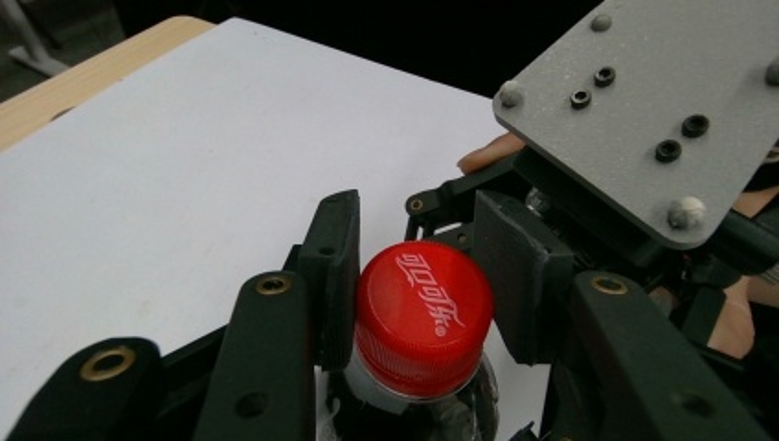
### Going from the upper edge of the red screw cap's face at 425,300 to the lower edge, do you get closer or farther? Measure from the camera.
Closer

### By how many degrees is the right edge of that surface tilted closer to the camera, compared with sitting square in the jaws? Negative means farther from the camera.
-2

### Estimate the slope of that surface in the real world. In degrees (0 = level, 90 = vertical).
6°

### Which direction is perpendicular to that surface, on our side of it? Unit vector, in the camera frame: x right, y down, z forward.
[0.04, -0.65, -0.76]

